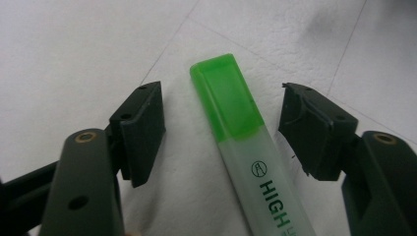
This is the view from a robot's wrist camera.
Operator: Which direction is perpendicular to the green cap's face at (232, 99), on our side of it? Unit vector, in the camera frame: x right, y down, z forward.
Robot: (0.12, -0.23, -0.97)
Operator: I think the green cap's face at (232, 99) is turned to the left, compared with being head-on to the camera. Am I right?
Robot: no
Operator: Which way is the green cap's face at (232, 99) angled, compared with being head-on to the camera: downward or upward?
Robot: up
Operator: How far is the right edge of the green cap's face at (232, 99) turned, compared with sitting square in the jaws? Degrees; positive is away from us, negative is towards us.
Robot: 7
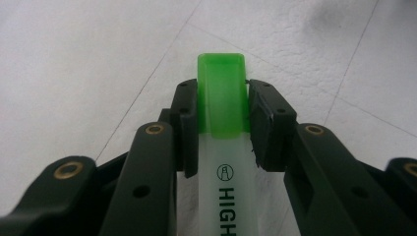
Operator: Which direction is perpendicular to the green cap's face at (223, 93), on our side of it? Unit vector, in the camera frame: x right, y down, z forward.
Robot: (0.01, -0.25, -0.97)
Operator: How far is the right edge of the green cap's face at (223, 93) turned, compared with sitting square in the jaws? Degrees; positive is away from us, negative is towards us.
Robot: 0
